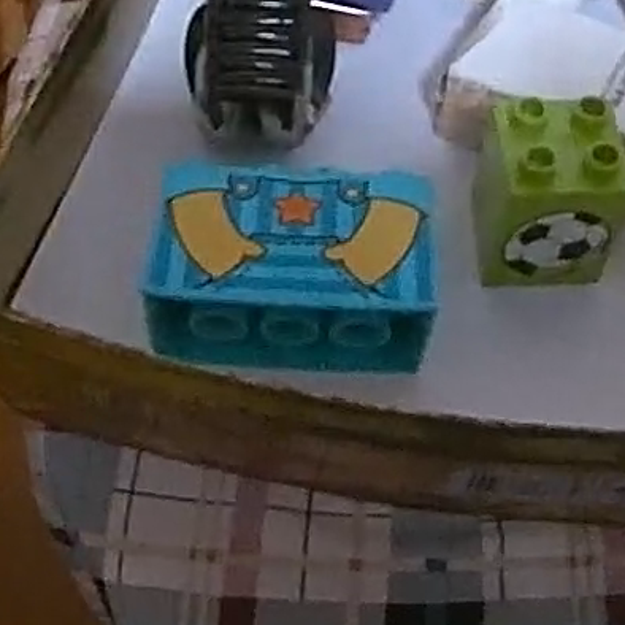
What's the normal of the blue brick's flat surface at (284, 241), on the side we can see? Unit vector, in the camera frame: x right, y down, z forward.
[0.05, -0.50, -0.87]
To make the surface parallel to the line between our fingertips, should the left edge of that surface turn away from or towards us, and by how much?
0°.
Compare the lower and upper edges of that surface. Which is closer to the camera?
The lower edge.
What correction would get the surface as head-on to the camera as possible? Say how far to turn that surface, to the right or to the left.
Turn it 2° to the left.
